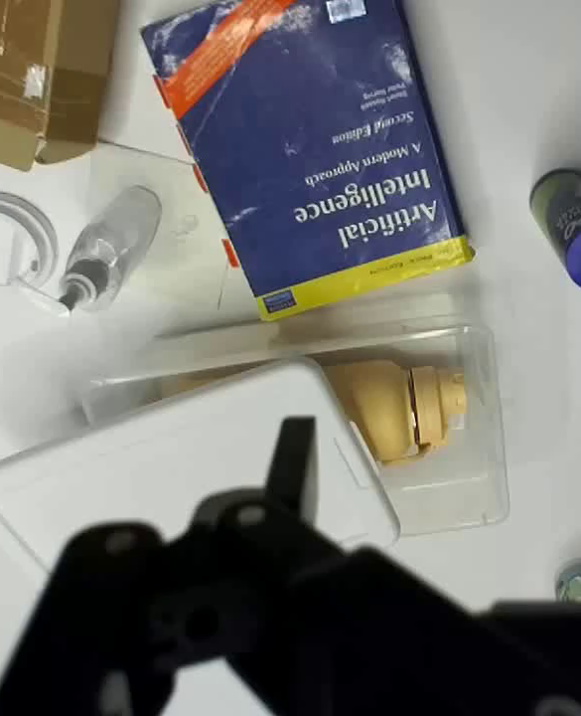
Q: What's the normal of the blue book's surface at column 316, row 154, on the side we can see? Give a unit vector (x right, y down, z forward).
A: x=-0.07, y=0.49, z=-0.87
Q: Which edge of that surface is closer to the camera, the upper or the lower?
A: upper
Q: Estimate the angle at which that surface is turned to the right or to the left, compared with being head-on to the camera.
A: left by 3 degrees
